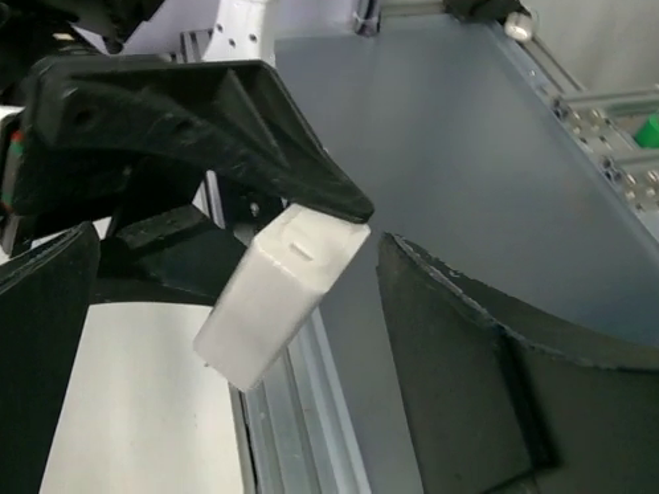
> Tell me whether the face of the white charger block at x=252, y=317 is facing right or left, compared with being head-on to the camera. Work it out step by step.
Normal (right, down, forward): (-0.34, 0.40, -0.85)
Result: left
